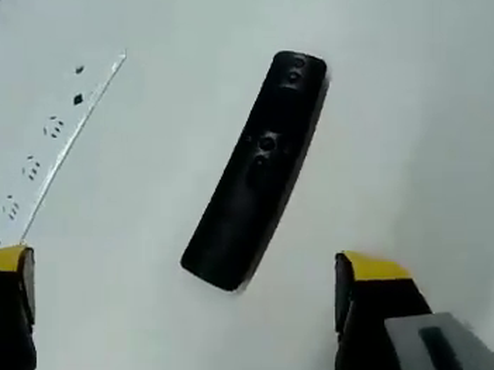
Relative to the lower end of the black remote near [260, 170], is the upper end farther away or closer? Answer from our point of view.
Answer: Farther away
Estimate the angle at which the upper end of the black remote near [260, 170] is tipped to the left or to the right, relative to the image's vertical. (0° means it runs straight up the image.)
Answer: Right by 24°
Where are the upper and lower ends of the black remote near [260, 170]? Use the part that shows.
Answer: [305, 53] and [205, 282]
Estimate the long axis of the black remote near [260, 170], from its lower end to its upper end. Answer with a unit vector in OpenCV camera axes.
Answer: x=0.41, y=-0.91, z=0.10
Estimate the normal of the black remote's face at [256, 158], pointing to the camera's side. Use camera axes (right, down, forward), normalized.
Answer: x=-0.18, y=-0.18, z=-0.97
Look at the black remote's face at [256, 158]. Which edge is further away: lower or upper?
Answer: Upper
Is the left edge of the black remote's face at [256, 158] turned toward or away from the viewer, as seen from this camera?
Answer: Away
